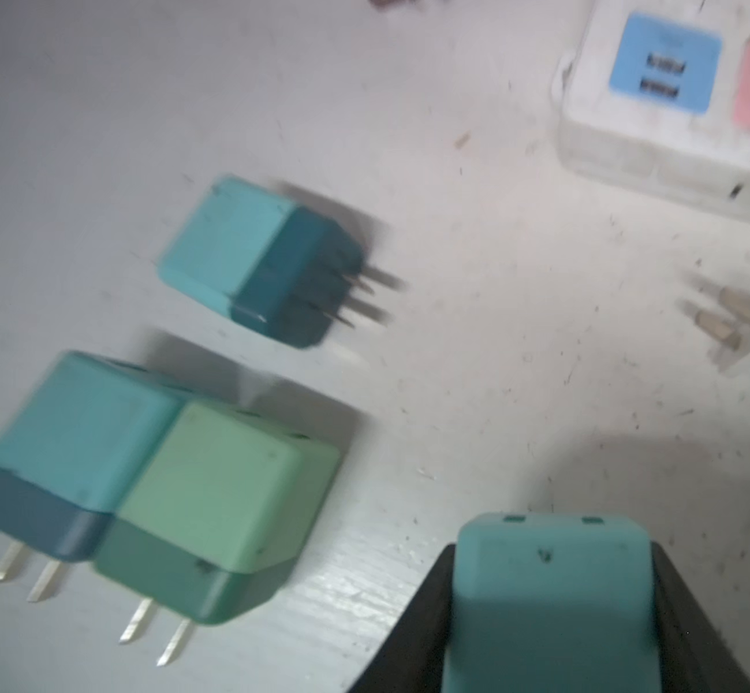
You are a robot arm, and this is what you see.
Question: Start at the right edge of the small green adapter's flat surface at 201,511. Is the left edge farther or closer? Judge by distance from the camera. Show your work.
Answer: Normal (right, down, forward): [-0.38, -0.26, -0.89]
Result: farther

